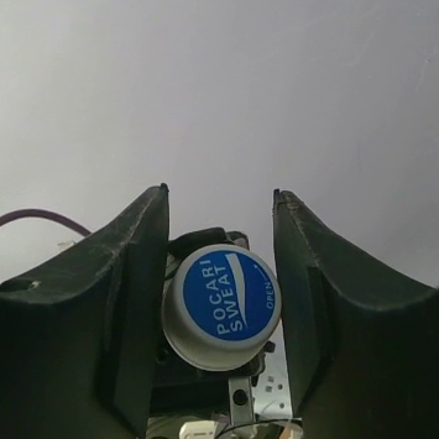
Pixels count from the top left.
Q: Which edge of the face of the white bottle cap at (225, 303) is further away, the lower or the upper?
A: the upper edge
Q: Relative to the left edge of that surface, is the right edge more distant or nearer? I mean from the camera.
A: more distant
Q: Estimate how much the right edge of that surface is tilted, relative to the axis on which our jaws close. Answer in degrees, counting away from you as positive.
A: 9
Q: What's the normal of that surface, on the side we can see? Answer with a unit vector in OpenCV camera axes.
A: x=0.15, y=-0.50, z=-0.85
